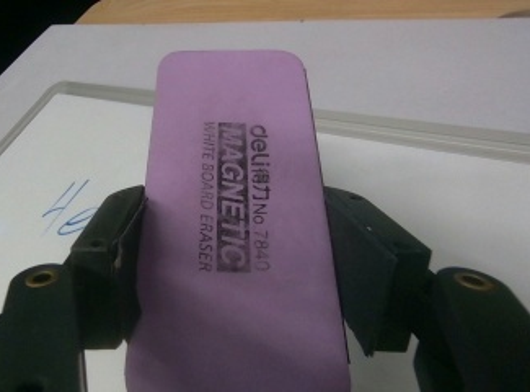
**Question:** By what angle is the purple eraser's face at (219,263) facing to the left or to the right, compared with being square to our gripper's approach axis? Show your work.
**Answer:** Normal (right, down, forward): x=0.04, y=-0.37, z=-0.93
Fingers: x=-0.19, y=-0.30, z=0.94
Result: 10 degrees to the left

